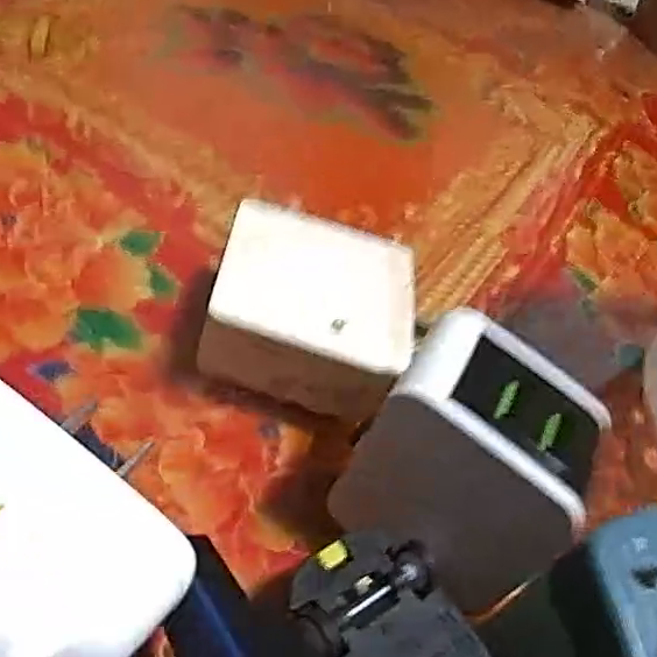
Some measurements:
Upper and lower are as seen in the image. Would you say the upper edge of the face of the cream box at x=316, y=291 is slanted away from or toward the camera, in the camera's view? Away.
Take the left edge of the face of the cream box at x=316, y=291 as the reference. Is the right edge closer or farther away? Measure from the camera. Farther away.
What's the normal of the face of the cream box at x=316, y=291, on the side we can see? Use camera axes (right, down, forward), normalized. [0.30, -0.65, -0.70]
